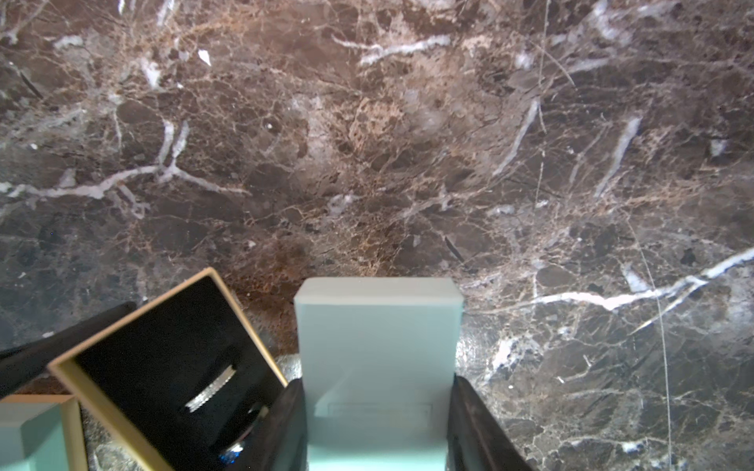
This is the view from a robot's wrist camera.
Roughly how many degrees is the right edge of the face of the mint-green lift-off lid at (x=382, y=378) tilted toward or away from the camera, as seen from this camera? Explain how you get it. Normal (right, down, forward): (0.02, 0.19, -0.98)
Result: 3 deg away
